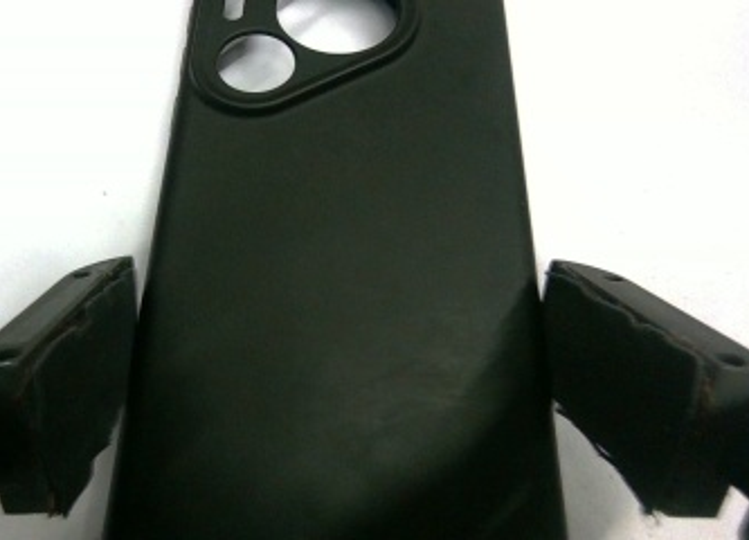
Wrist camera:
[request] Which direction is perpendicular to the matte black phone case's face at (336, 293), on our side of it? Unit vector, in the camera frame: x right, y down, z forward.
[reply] (0.19, -0.32, -0.93)
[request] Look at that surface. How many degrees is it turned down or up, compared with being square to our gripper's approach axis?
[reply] up by 36°
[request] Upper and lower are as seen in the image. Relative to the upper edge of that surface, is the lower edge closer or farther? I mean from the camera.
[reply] closer
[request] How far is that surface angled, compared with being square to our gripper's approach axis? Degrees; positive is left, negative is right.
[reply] -2
